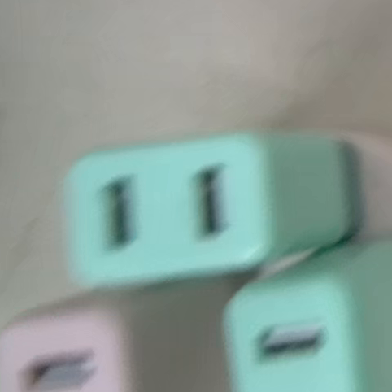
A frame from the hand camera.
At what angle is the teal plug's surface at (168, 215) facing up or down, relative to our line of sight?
Down by 5 degrees.

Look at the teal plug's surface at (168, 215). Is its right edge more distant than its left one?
No.

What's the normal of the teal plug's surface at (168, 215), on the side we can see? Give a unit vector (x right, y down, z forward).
[-0.59, 0.04, -0.81]

